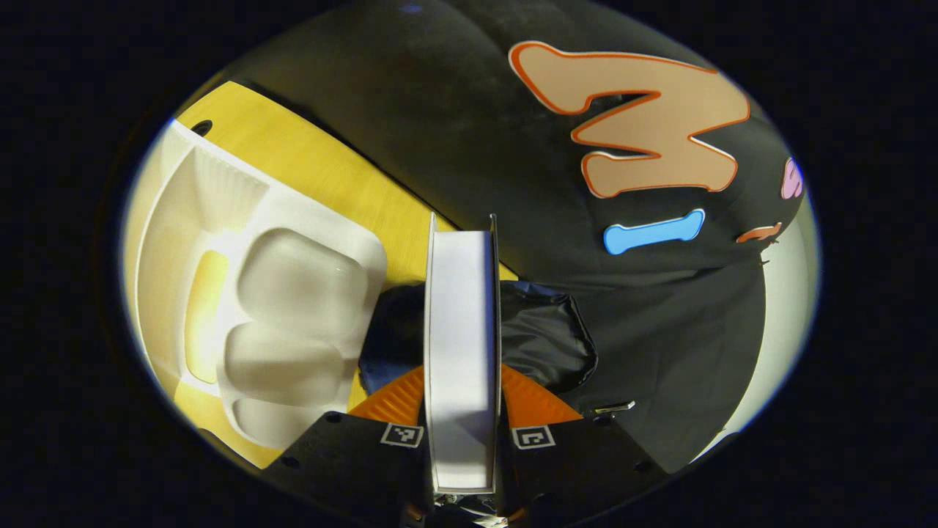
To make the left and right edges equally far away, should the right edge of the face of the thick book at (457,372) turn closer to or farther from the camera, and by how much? Turn it farther from the camera by 4 deg.
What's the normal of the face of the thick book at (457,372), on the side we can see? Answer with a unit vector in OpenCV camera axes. (-0.02, -0.37, -0.93)
